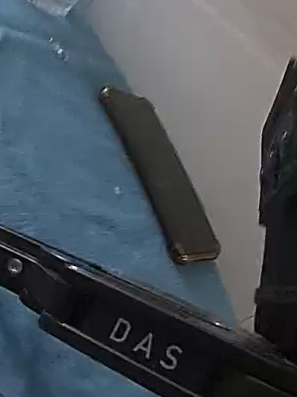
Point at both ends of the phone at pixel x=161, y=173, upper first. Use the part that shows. x=114, y=81 and x=199, y=268
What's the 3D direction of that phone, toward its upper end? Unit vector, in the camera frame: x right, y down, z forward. x=-0.40, y=-0.86, z=0.32
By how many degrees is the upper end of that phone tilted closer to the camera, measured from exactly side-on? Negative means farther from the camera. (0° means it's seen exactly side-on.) -21
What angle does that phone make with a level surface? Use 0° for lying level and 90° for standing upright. 0°
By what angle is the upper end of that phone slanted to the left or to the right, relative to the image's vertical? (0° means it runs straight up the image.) 24° to the left
